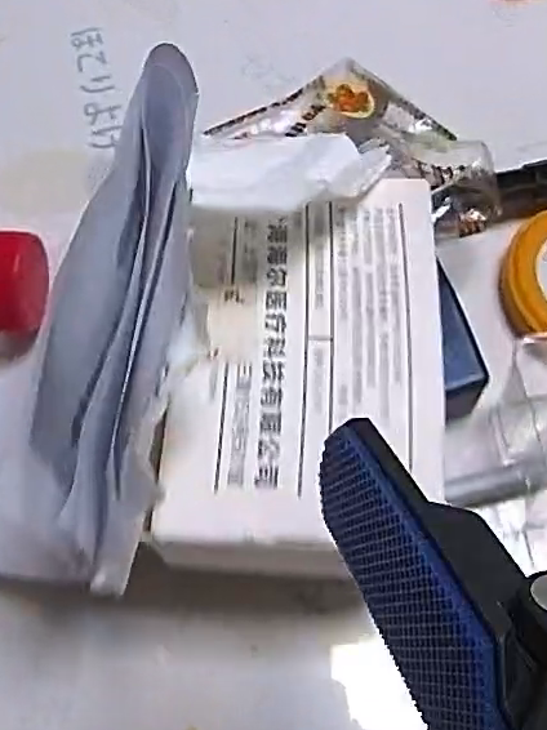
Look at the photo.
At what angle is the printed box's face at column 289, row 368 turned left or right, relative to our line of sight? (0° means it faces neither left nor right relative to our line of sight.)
2 degrees right

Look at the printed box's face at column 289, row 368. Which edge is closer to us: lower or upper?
lower

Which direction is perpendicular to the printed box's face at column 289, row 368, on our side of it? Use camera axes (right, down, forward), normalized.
x=0.02, y=-0.35, z=-0.94

